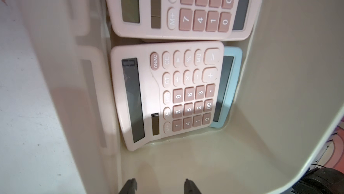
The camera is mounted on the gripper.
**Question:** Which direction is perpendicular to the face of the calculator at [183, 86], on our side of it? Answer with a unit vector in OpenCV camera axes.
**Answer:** x=0.41, y=0.33, z=-0.85

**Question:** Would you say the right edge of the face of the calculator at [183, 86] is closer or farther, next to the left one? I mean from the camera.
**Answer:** Farther

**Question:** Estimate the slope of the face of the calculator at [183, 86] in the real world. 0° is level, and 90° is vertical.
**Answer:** 1 degree

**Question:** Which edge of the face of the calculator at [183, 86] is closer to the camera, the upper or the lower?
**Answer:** The upper edge

